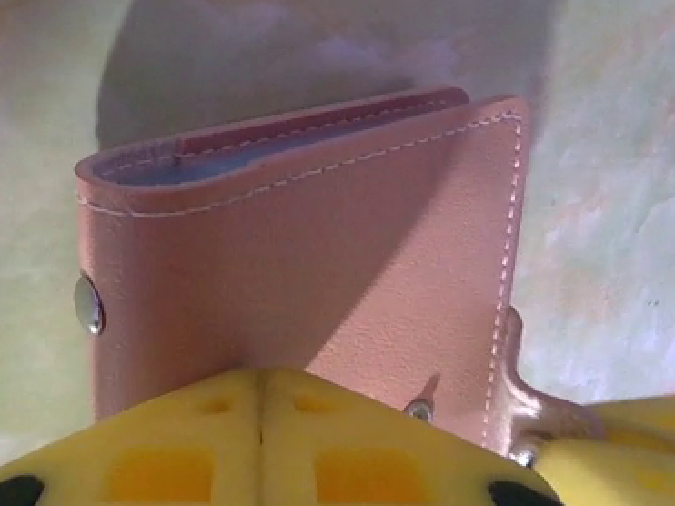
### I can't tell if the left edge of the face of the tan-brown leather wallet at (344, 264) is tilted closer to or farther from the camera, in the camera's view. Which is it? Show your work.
Normal (right, down, forward): (0.69, 0.31, -0.66)
Result: closer

